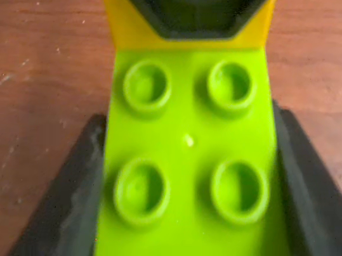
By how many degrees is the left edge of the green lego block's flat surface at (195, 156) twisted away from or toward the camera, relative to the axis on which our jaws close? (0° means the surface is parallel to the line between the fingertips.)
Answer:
Away from the camera by 1 deg
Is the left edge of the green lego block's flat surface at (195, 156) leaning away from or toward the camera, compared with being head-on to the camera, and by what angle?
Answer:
Away from the camera by 1 deg
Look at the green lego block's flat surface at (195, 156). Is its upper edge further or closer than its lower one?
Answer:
Further
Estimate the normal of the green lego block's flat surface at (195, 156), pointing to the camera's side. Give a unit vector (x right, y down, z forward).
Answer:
x=-0.06, y=-0.24, z=-0.97
